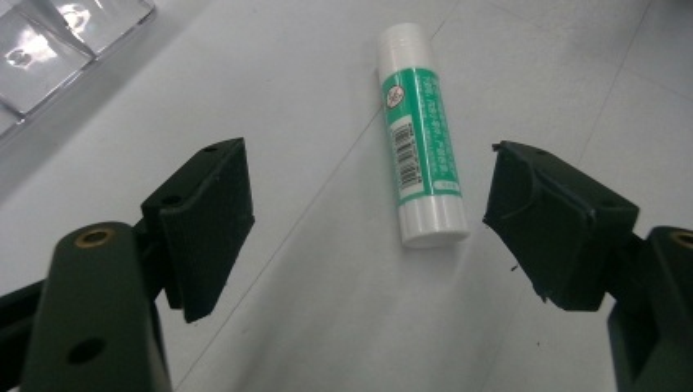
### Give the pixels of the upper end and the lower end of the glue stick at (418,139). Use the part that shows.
(396,25) and (438,245)

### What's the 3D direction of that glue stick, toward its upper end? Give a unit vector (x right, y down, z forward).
(-0.11, -0.94, 0.32)

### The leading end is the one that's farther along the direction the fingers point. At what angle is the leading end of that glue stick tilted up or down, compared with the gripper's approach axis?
54 deg up

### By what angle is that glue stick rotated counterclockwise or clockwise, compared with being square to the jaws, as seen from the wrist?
7 deg counterclockwise

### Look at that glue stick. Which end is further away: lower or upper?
upper

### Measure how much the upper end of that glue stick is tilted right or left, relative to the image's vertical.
11 deg left

